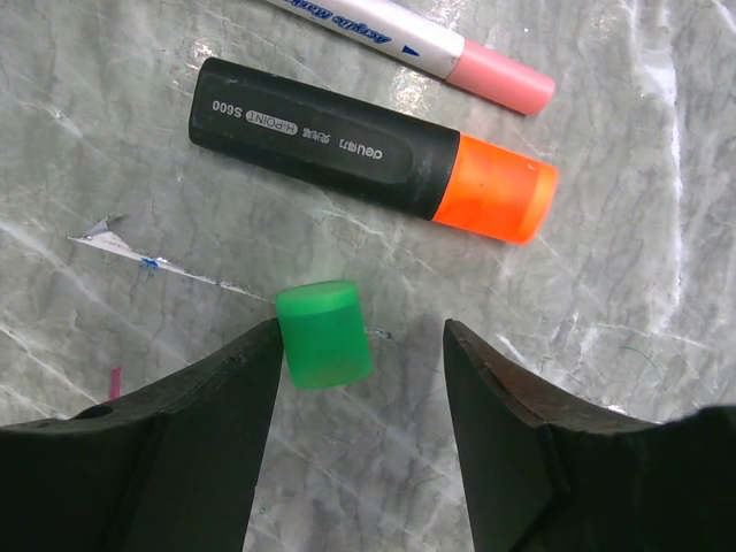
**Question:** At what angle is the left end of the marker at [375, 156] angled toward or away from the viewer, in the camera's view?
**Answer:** Toward by 4 deg

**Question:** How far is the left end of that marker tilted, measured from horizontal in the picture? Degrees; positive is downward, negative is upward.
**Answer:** -17

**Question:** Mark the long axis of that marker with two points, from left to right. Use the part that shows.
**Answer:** [193, 99] and [547, 210]

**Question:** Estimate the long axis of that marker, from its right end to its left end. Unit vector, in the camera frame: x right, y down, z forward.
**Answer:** [-0.96, -0.27, -0.12]

